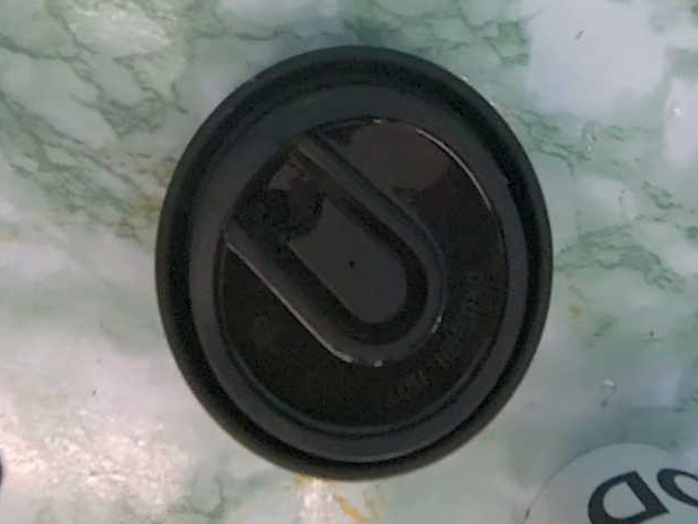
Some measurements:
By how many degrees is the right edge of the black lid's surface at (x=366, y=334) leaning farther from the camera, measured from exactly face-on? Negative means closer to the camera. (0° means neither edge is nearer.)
5
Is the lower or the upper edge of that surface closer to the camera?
The upper edge.
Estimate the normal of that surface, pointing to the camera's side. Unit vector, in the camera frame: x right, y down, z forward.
(0.06, 0.25, -0.97)
